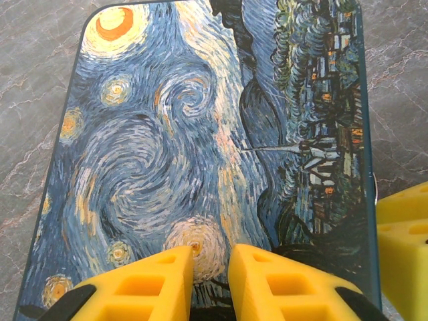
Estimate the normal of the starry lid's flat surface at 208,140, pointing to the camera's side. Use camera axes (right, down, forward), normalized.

[-0.19, -0.26, -0.95]

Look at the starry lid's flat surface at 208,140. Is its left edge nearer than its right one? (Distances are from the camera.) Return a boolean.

false

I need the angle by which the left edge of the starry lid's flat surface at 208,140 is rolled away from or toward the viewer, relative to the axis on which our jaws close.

away by 10°

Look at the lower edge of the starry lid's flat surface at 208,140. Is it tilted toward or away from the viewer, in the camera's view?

toward

